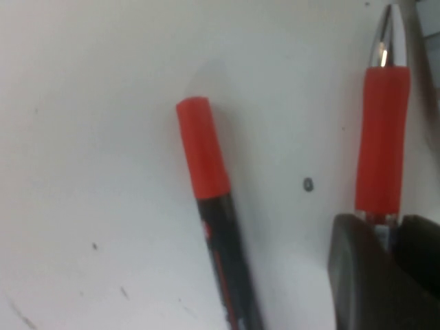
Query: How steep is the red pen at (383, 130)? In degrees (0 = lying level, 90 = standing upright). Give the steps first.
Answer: Ends: upper (391, 4); lower (376, 247)
Axis, lower to upper (right, down, forward): (0.07, -1.00, 0.03)
Up: (0.12, 0.11, -0.99)
Result: 8 deg.
